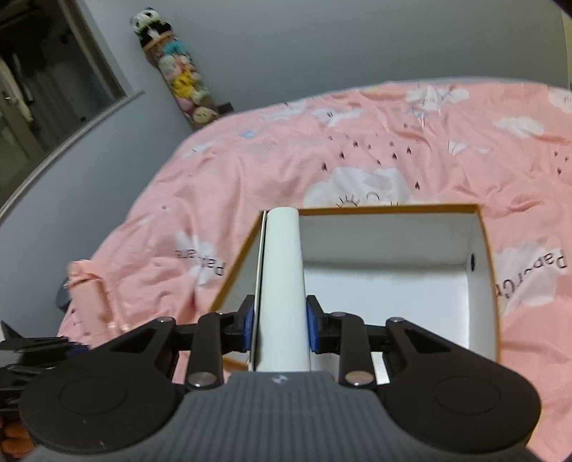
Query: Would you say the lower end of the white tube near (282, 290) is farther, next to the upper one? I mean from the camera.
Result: No
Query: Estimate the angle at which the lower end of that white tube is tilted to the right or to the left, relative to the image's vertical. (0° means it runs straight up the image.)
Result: 0°
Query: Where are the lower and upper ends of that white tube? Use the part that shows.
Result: (282, 372) and (282, 207)
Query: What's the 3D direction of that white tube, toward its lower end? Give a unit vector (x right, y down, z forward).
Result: x=0.01, y=0.65, z=-0.76
